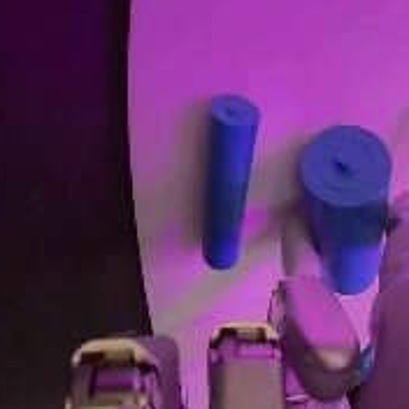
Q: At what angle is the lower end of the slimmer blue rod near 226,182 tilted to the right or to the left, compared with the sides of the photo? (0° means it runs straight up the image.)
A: 6° left
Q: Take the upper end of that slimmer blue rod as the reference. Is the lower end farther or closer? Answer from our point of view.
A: farther
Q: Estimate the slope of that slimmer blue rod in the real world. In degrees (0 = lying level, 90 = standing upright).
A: 0°
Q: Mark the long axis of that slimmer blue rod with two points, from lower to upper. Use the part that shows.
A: 219,268 and 237,96
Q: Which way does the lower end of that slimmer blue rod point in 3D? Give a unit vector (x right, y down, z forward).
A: [-0.04, 0.75, 0.66]
